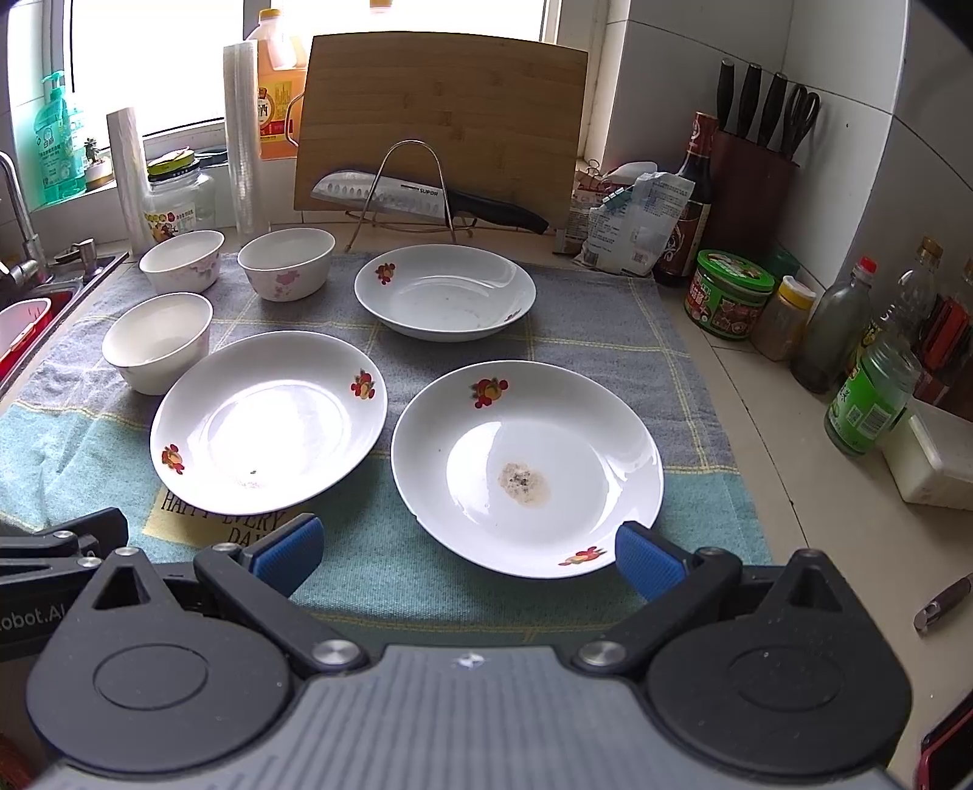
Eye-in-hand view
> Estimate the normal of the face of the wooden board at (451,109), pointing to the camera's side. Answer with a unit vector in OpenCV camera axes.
(0.03, 0.40, -0.91)
